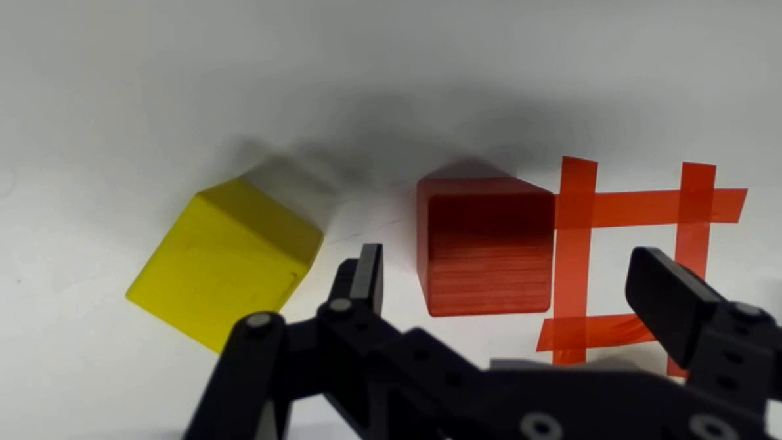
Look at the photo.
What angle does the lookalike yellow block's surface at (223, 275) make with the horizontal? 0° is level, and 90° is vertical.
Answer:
0°
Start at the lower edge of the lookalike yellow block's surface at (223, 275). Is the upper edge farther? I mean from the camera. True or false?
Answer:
false
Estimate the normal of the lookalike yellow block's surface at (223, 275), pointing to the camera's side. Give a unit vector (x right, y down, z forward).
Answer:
x=0.04, y=0.20, z=-0.98
